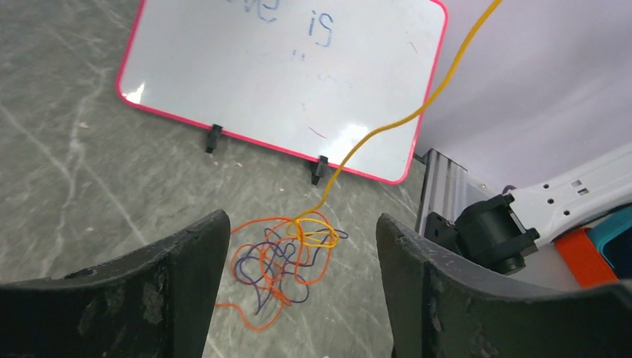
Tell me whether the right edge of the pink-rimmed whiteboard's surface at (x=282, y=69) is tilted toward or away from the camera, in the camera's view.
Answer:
Away.
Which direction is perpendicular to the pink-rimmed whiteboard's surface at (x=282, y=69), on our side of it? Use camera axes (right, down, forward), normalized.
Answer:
[0.23, 0.03, -0.97]
